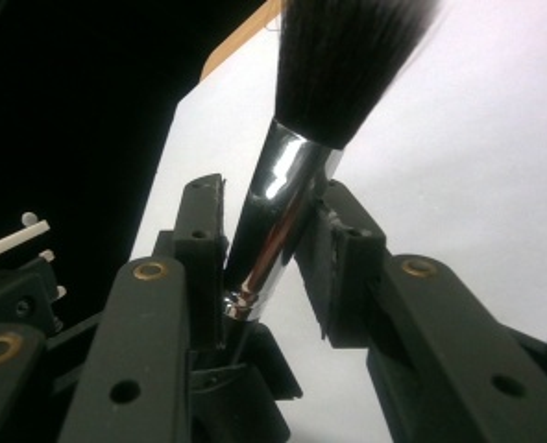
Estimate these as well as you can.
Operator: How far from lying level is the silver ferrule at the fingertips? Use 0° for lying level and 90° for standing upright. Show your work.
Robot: Ends: lower <234, 317>; upper <309, 132>
Axis, upper to lower (right, down, forward): x=-0.36, y=0.88, z=0.30
Up: x=-0.72, y=-0.37, z=-0.58
Result: 14°
